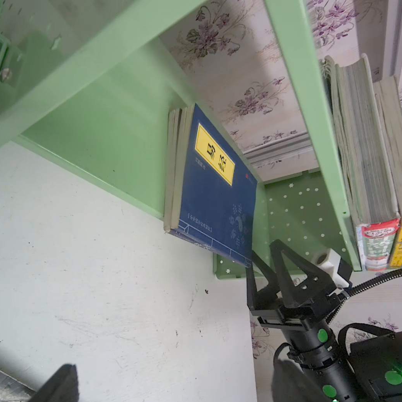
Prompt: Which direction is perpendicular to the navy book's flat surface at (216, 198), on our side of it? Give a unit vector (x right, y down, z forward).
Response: [0.85, -0.12, -0.52]

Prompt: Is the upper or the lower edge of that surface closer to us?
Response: lower

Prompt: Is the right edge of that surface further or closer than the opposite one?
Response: further

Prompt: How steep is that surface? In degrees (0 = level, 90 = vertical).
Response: 5 deg

